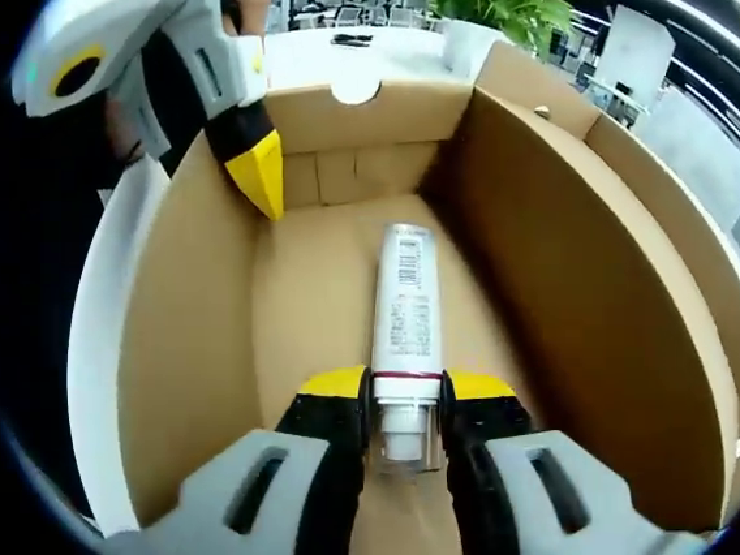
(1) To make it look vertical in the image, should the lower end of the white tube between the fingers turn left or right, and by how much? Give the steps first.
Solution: Ends: lower (406, 469); upper (405, 224)
Result: 0 deg
